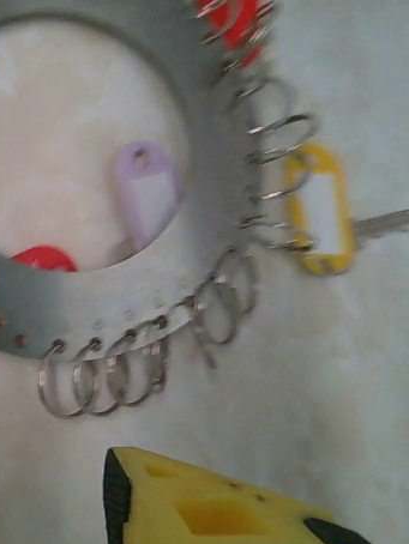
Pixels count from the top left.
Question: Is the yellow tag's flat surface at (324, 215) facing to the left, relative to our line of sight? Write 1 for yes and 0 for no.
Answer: 0

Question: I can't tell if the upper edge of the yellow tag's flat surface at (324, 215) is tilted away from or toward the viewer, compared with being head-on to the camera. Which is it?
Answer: Away.

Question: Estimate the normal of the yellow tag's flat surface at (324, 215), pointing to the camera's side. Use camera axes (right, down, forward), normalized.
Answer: x=0.47, y=-0.14, z=-0.87

